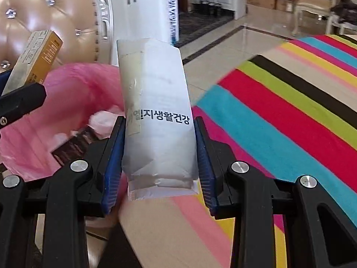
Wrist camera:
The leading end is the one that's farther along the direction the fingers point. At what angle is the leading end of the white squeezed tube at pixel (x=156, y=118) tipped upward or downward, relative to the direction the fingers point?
upward by 34°

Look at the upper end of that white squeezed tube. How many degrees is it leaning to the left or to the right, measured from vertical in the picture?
to the left by 5°

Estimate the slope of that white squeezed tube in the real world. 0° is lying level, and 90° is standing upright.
19°

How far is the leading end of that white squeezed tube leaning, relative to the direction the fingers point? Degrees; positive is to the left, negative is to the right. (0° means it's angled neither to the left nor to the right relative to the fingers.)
5

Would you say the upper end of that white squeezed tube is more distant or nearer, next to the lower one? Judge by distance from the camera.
more distant

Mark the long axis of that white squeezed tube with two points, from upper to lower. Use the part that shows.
(x=150, y=37) and (x=163, y=198)

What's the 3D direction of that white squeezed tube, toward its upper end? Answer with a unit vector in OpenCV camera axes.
(-0.12, -0.90, 0.41)

